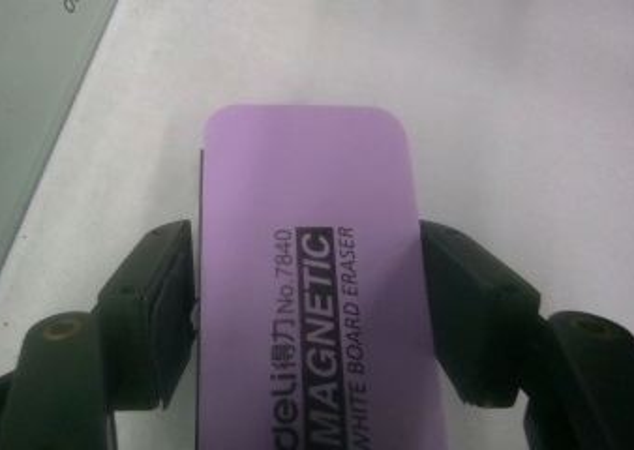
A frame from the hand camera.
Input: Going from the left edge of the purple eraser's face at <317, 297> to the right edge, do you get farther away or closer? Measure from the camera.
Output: farther away
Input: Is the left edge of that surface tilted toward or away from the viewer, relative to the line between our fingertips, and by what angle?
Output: 5 degrees toward
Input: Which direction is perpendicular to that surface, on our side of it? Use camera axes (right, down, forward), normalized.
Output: [0.23, -0.22, -0.95]
